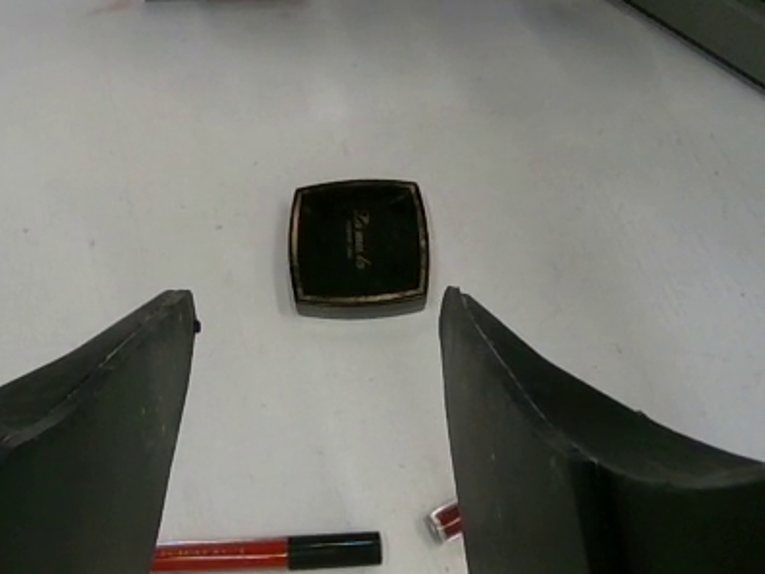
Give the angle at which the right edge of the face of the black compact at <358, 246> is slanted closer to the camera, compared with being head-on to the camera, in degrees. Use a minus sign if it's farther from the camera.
2
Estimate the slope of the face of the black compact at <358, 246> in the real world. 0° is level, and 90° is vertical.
0°.
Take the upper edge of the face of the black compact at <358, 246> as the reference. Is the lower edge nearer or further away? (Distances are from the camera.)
Nearer.
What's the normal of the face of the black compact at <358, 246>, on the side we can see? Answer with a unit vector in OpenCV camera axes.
[-0.01, -0.39, -0.92]
